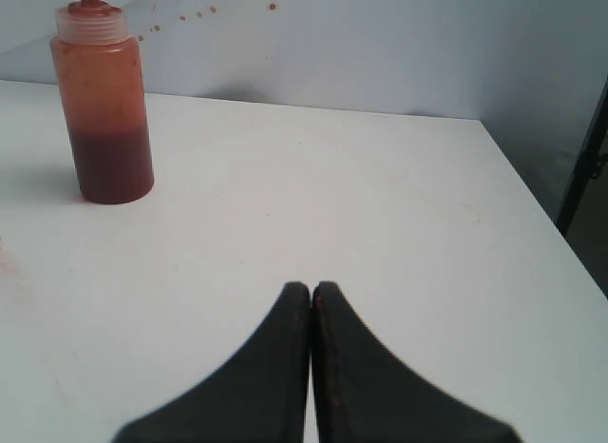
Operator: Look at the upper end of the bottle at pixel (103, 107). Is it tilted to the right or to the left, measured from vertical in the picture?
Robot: To the left
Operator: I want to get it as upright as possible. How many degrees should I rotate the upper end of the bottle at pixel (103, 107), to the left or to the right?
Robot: 0°
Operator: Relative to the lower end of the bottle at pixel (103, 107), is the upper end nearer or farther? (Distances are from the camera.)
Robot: Nearer
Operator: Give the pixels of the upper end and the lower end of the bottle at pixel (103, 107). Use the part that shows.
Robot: (87, 0) and (119, 203)
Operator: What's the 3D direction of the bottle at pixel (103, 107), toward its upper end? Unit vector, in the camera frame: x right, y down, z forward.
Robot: [0.08, -0.82, -0.56]
